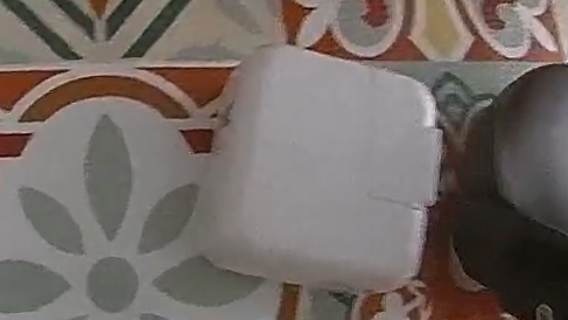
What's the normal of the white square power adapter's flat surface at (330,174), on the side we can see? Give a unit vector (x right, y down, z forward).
x=0.30, y=-0.19, z=-0.93
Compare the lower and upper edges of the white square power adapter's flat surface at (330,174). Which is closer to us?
Lower.
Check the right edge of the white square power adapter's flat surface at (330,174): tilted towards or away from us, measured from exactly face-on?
Away.
